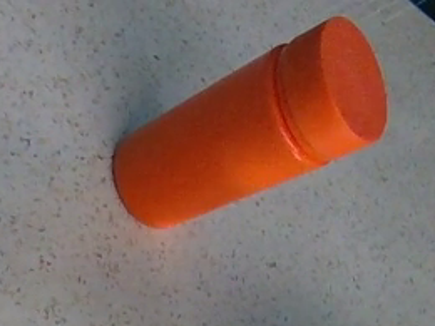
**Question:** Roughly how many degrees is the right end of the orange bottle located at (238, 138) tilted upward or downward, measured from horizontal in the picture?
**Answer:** upward by 26°

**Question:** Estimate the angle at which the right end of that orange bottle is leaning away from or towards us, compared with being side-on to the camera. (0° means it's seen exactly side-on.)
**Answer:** towards us by 30°

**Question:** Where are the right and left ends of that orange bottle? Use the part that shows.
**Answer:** (379, 69) and (120, 196)

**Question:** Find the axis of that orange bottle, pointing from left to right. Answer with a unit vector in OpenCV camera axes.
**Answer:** [0.79, -0.34, -0.52]

